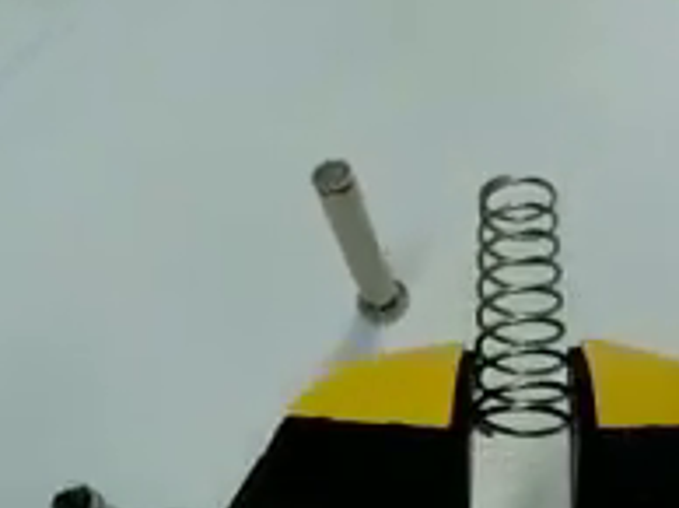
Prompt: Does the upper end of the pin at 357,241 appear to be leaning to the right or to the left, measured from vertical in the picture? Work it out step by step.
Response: Ends: upper 326,161; lower 391,320
Result: To the left.

